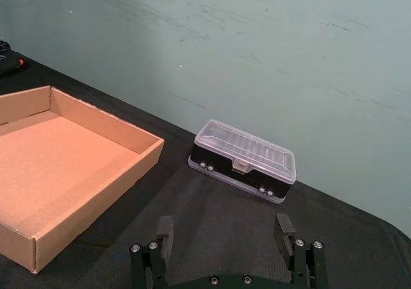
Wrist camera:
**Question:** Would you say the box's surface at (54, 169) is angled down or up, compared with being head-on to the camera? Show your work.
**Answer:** Normal (right, down, forward): x=0.31, y=-0.83, z=-0.47
Result: Up.

